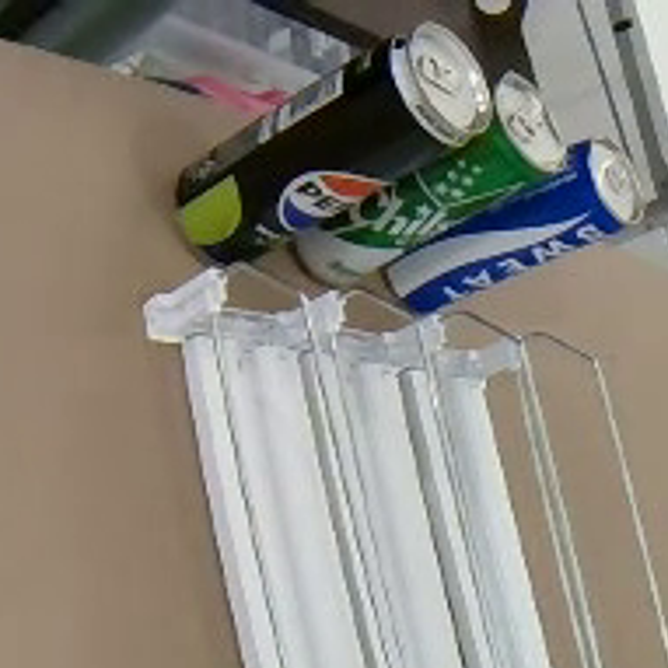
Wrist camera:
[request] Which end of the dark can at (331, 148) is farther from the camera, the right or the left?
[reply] The left end.
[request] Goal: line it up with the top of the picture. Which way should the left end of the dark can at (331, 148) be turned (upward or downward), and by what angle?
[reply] Turn it 29° upward.
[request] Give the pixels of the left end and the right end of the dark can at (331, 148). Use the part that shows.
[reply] (186, 235) and (480, 69)
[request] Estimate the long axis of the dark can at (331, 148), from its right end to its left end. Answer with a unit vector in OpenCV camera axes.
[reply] [-0.75, 0.37, 0.55]
